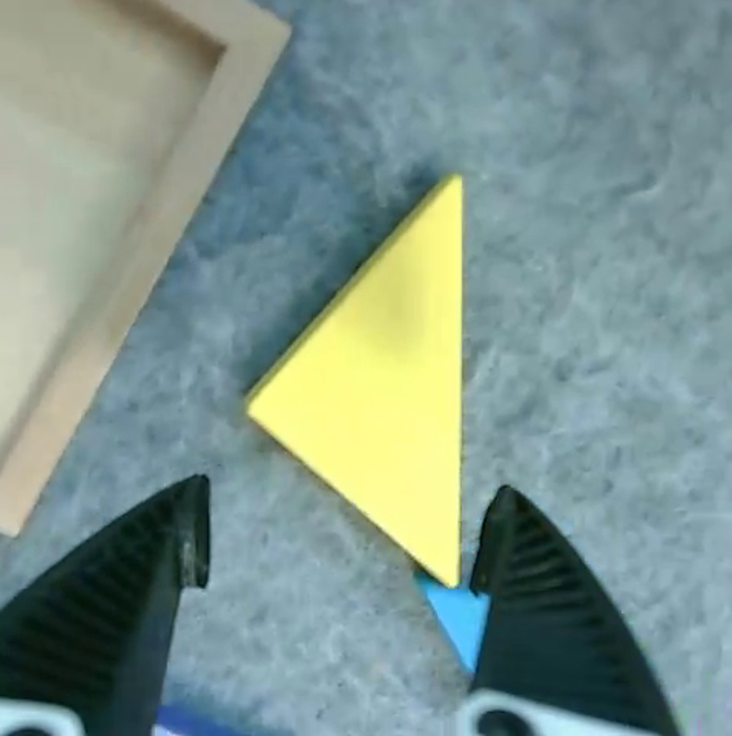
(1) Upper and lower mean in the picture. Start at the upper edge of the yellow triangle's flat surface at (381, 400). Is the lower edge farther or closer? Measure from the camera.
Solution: farther
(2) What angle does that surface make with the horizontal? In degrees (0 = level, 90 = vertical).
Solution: 1 degree
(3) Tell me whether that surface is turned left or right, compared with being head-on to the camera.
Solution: right
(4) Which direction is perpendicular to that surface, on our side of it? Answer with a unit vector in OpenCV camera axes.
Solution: x=0.29, y=0.16, z=-0.94
